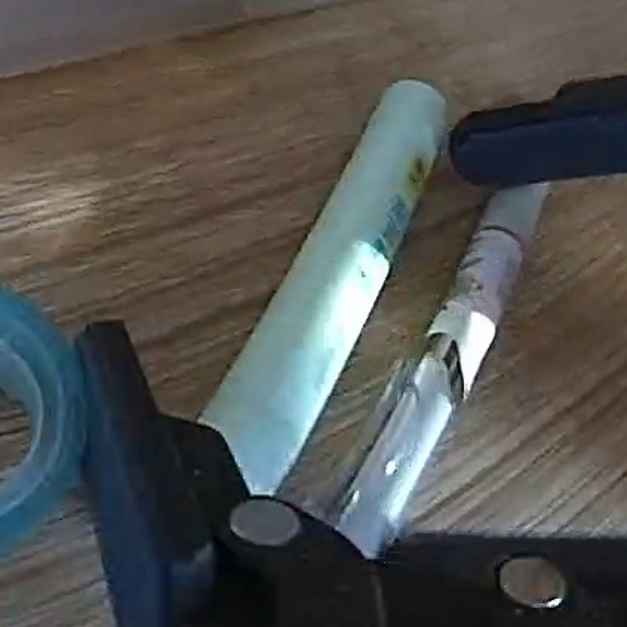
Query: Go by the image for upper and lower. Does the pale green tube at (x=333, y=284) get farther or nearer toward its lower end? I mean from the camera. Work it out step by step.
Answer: Ends: lower (x=226, y=477); upper (x=424, y=83)
Axis, upper to lower (right, down, forward): x=-0.38, y=0.73, z=-0.56
Result: nearer
